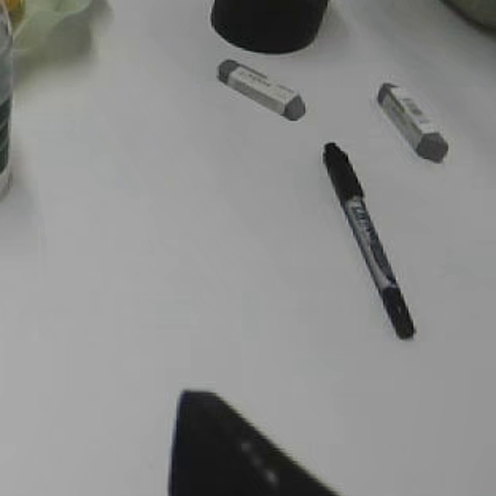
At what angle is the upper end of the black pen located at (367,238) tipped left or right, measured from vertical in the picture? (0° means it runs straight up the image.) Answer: Left by 22 deg.
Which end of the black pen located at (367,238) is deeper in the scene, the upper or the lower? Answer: Upper.
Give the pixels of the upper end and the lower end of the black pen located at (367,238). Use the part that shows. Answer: (328,143) and (408,337)
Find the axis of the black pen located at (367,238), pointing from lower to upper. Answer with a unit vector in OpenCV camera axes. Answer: x=-0.21, y=-0.78, z=0.59
